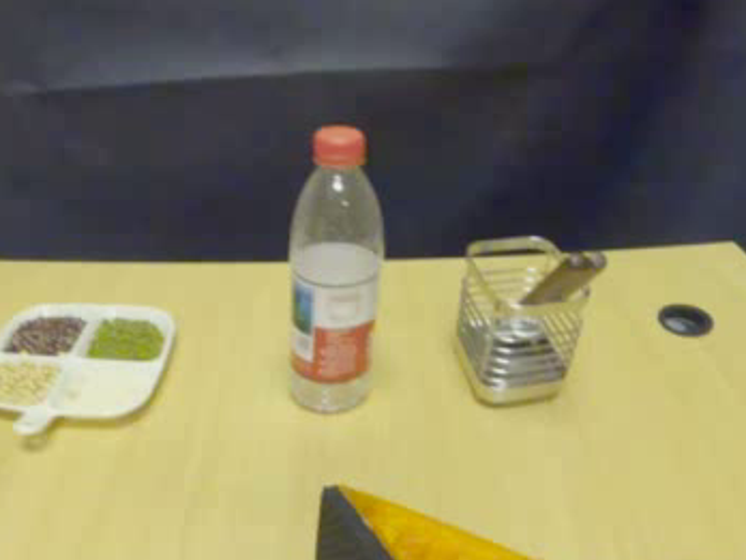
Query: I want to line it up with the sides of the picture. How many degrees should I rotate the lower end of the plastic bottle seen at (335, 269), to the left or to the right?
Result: Turn it 4 deg right.
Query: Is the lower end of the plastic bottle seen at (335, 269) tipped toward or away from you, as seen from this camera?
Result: Away.
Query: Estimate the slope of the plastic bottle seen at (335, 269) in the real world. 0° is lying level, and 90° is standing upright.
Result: 81 deg.
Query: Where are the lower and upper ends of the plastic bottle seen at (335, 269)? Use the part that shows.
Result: (322, 412) and (342, 125)
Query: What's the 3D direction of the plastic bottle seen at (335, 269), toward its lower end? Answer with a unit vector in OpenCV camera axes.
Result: [-0.07, 0.92, 0.39]
